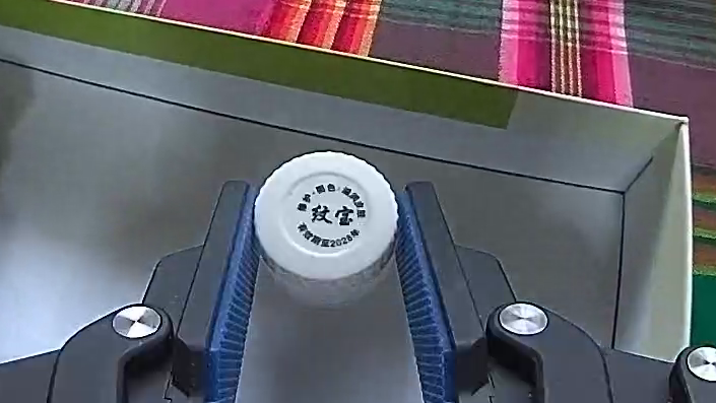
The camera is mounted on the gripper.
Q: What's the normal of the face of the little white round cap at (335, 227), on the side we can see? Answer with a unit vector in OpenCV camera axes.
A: [0.00, -0.41, -0.91]
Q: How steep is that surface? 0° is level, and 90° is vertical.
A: 1°
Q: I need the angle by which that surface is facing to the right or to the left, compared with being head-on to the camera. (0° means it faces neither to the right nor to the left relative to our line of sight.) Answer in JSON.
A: {"direction": "left", "degrees": 2}
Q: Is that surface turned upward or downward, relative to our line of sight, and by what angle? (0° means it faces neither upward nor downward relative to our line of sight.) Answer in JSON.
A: {"direction": "up", "degrees": 22}
